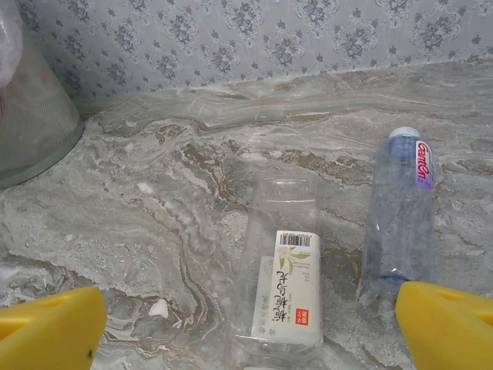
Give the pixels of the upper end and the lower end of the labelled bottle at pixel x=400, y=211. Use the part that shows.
x=405, y=127 and x=395, y=298
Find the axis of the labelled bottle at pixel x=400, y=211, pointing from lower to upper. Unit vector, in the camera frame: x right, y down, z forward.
[0.31, -0.79, 0.52]
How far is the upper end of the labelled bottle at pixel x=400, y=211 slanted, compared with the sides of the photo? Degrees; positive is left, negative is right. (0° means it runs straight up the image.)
-3
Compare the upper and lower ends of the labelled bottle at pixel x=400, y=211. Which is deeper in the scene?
upper
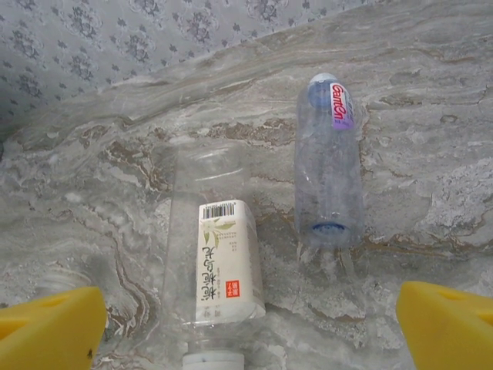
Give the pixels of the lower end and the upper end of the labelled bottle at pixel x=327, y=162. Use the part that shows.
x=331, y=247 and x=322, y=73
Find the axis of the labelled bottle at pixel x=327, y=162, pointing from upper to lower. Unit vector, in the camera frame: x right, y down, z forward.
[-0.10, 0.86, -0.50]
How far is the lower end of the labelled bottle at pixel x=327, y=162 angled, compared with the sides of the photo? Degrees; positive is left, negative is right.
-3
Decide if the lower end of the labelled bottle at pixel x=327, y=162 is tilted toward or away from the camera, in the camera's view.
toward
